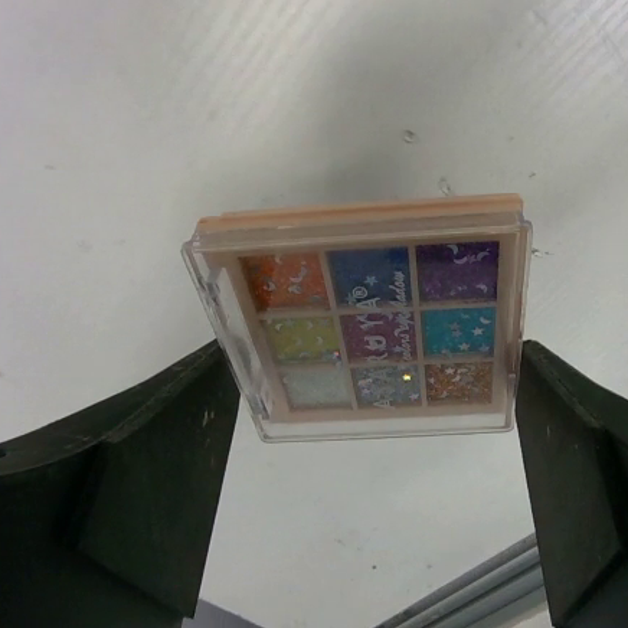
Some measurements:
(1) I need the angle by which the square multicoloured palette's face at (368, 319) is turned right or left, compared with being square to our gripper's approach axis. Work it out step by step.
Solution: Normal (right, down, forward): x=-0.12, y=0.69, z=-0.72
Fingers: x=0.09, y=-0.80, z=0.60
Result: Left by 1°
